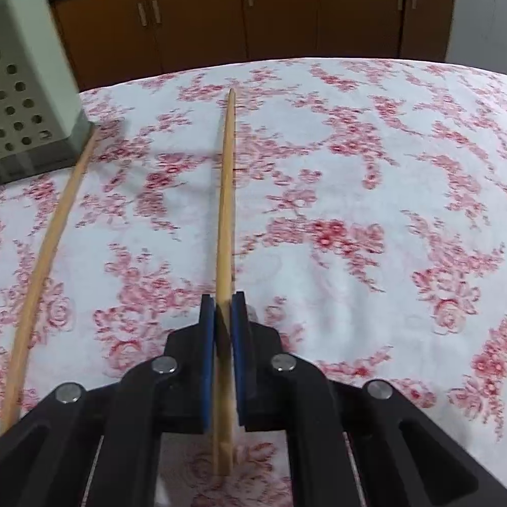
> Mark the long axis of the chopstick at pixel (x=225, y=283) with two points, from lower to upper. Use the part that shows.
(x=221, y=475) and (x=228, y=89)
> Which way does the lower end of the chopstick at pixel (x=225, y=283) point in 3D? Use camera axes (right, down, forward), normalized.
(0.04, 0.82, -0.57)
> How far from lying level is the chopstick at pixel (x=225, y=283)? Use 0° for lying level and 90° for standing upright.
1 degree
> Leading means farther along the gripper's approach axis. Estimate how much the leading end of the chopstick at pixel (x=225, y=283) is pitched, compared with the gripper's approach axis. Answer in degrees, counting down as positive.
-36
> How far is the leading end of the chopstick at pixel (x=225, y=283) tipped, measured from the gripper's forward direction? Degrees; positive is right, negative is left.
2
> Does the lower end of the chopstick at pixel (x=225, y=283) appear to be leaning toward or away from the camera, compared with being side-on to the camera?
toward
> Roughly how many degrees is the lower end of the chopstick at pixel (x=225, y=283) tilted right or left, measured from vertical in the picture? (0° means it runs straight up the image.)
1 degree left
